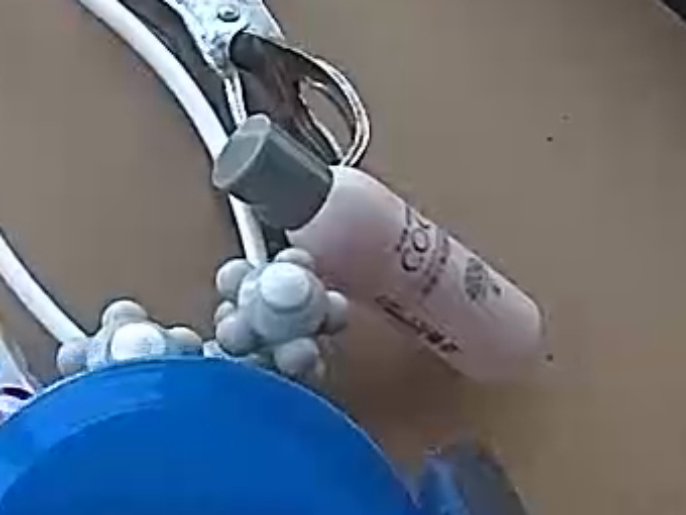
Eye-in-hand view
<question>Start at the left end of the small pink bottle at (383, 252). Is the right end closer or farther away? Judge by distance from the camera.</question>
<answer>farther away</answer>
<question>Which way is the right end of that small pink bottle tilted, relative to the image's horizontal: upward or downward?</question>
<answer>down</answer>
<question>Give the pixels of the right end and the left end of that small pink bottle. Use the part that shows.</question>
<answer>(537, 369) and (228, 136)</answer>
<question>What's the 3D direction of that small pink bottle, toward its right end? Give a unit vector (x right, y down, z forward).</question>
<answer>(0.71, 0.52, 0.47)</answer>
